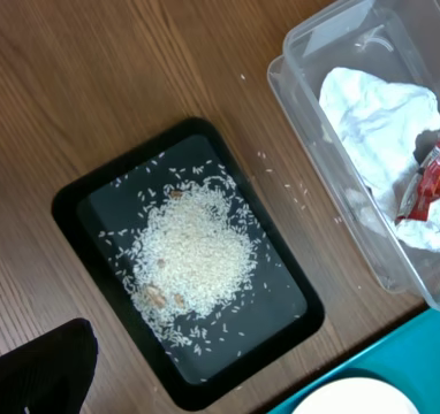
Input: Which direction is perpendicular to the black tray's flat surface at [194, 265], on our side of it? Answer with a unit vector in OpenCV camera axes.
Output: [0.02, -0.02, -1.00]
